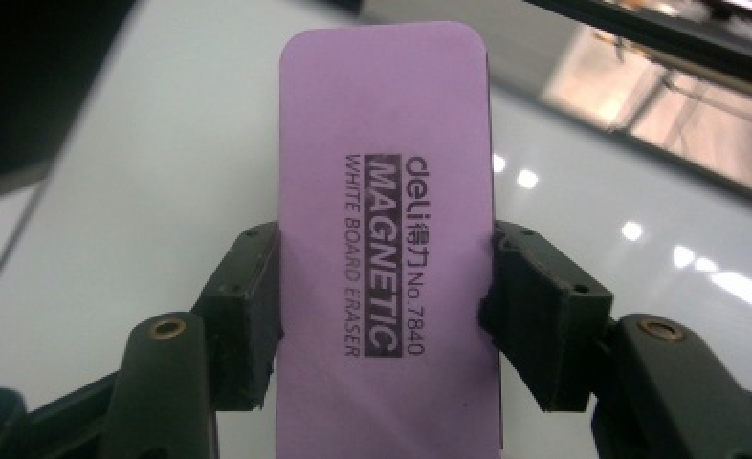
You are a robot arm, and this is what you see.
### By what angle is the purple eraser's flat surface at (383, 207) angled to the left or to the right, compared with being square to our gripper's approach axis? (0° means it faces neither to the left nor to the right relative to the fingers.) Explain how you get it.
Normal (right, down, forward): x=-0.02, y=-0.03, z=-1.00
Fingers: x=-0.07, y=-0.30, z=0.95
Result: to the left by 6 degrees

